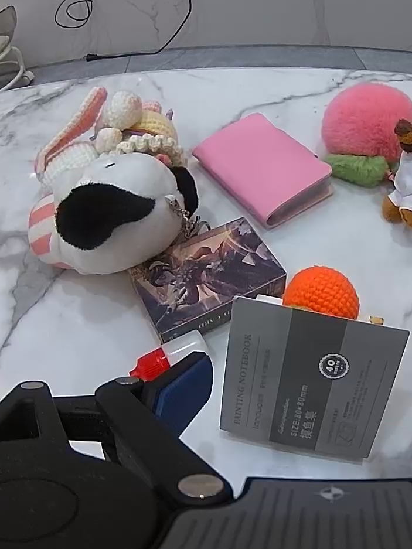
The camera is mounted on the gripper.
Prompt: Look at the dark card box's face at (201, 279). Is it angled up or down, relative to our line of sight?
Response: Up

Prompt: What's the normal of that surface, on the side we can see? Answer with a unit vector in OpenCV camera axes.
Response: x=-0.07, y=-0.58, z=-0.81

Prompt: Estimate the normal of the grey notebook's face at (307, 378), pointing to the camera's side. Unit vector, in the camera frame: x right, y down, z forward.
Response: x=-0.30, y=0.31, z=-0.90

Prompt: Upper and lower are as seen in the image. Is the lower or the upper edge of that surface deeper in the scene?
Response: Lower

